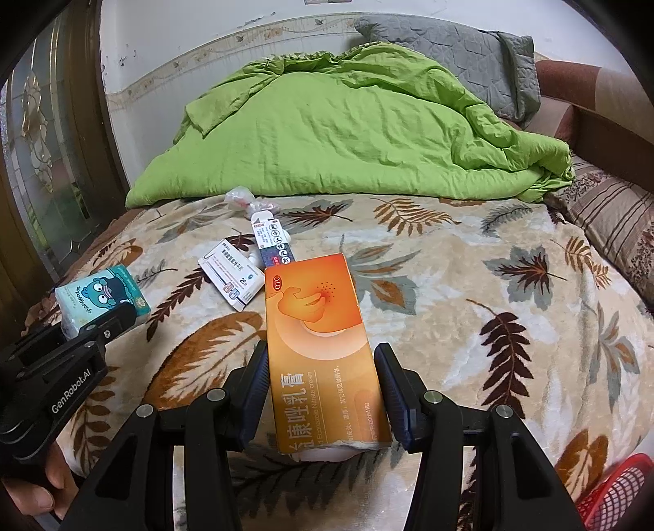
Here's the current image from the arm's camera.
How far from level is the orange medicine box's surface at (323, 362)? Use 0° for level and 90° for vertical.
12°
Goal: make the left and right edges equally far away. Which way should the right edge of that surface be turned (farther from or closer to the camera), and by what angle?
turn it farther from the camera by 3°
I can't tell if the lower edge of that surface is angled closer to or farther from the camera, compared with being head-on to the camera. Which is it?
closer to the camera
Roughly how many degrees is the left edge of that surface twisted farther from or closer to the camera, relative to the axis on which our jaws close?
farther from the camera by 3°
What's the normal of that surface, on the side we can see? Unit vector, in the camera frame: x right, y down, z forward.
[-0.04, -0.66, -0.75]
